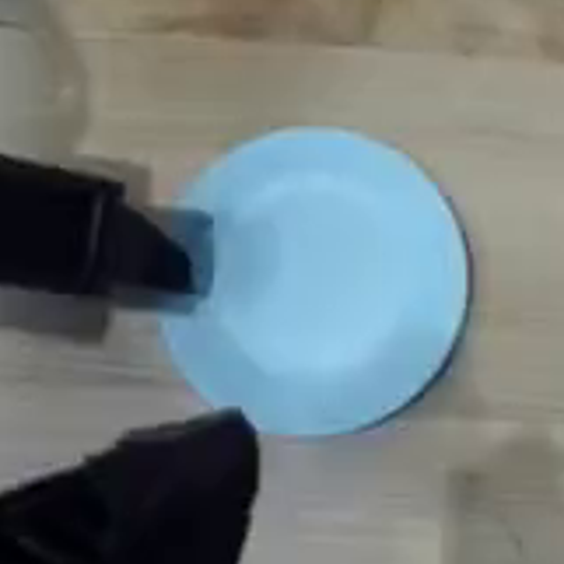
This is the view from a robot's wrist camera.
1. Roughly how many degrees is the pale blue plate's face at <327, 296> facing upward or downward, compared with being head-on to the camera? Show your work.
Normal (right, down, forward): [-0.22, -0.15, -0.96]
Result: 8° up
